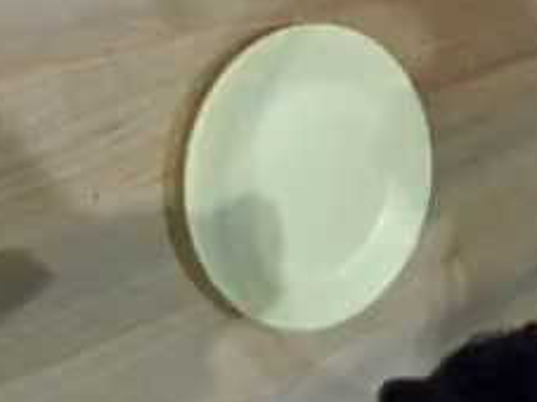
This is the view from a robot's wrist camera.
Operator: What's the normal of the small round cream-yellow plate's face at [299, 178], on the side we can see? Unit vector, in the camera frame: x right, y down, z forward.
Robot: [0.53, 0.17, -0.83]
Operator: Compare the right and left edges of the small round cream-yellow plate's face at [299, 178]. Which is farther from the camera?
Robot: The right edge
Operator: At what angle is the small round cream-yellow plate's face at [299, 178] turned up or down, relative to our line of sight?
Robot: 10 deg down
